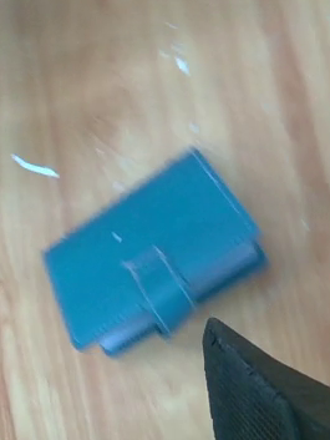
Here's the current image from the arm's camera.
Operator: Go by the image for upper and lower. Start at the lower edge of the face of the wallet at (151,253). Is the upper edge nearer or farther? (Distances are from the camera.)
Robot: farther
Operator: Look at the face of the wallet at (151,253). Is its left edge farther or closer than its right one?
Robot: farther
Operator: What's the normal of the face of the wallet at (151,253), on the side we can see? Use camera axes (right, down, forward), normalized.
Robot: x=-0.39, y=-0.52, z=-0.76
